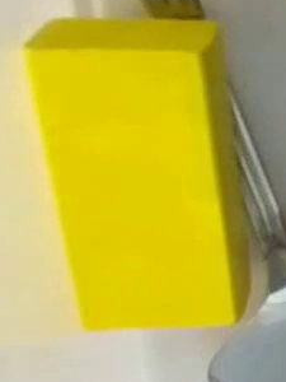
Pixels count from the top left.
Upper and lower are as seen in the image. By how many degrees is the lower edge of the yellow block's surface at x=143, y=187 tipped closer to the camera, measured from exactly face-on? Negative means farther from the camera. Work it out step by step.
Normal (right, down, forward): (-0.19, 0.53, -0.83)
Result: -32
